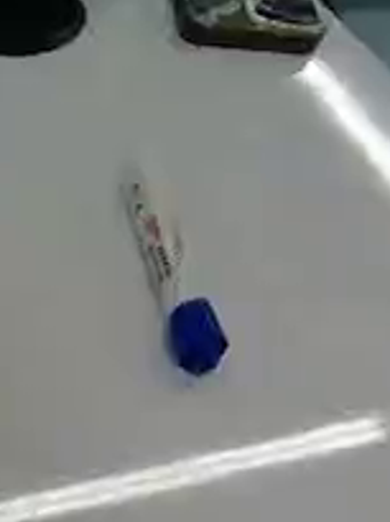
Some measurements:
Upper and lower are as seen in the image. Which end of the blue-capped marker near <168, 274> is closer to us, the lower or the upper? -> The lower end.
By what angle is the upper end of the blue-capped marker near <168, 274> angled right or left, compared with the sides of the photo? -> Left by 22°.
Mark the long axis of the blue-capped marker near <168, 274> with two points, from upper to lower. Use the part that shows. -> <126, 171> and <207, 371>
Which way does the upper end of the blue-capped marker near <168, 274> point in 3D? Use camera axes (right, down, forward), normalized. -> [-0.34, -0.66, 0.67]
